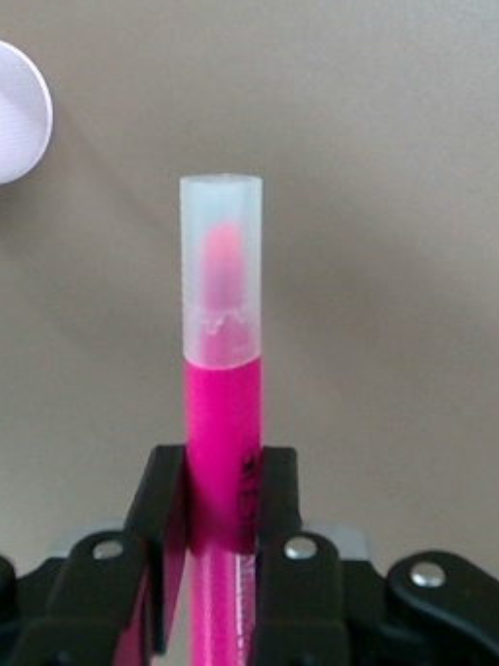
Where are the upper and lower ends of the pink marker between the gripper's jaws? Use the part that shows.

(220, 176) and (224, 665)

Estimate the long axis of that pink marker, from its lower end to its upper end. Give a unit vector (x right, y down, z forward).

x=0.00, y=-0.96, z=-0.29

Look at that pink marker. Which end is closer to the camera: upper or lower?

Upper

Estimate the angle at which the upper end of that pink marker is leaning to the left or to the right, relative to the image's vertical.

0 degrees

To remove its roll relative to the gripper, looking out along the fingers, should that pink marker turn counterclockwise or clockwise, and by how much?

Turn it CCW by 1 degree

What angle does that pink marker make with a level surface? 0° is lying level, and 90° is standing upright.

3 degrees

